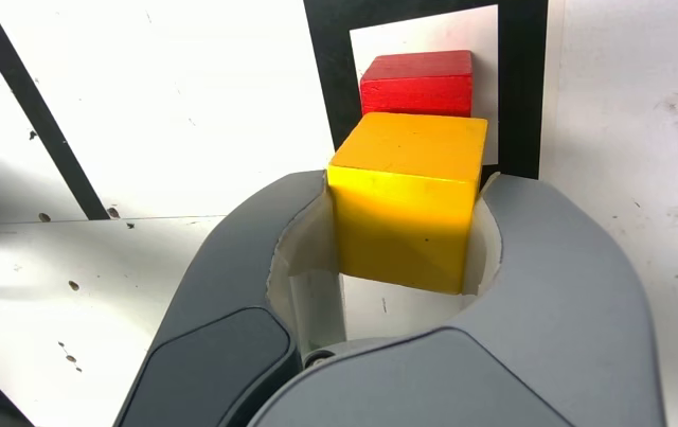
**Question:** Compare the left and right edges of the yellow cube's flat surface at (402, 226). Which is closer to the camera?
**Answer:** Right

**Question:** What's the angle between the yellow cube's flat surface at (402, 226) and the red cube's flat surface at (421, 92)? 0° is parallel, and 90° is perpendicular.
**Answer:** 5°

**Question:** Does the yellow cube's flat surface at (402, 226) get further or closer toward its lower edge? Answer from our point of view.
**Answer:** Further

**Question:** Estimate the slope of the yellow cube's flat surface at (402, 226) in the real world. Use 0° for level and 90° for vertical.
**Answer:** 9°

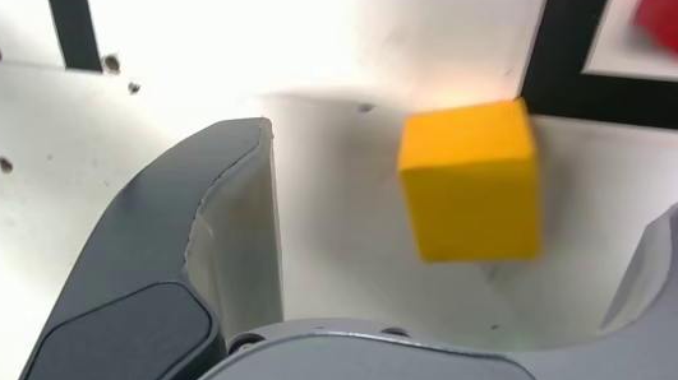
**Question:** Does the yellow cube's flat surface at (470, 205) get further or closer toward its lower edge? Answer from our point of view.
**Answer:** Further

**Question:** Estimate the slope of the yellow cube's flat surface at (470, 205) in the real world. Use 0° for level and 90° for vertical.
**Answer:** 4°

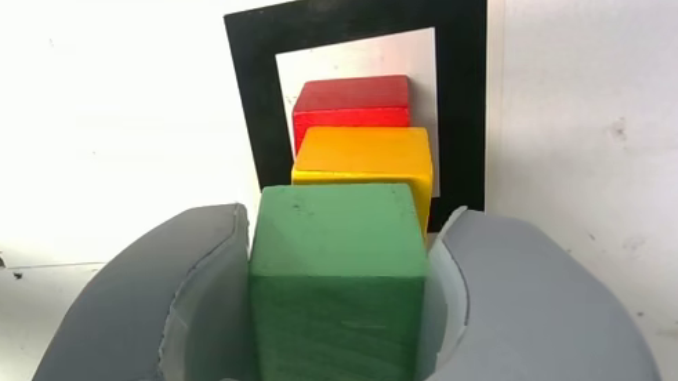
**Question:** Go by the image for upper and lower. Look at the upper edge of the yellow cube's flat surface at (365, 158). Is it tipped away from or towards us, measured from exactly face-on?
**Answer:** Away

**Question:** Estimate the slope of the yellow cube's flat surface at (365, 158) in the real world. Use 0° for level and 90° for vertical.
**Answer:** 89°

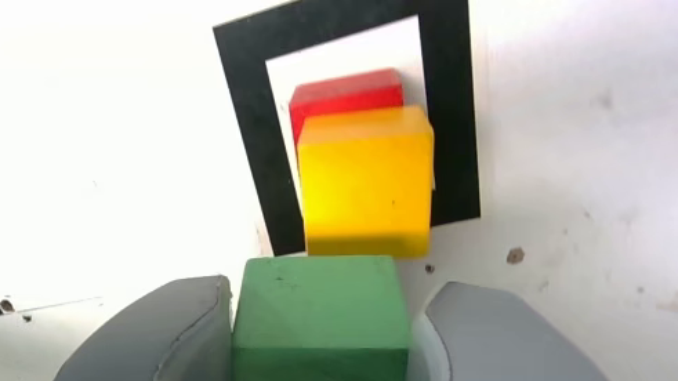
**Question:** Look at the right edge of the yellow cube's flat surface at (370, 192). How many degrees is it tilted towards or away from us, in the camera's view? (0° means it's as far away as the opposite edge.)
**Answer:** 3° away

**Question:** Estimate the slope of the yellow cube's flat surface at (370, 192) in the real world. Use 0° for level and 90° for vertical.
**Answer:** 2°

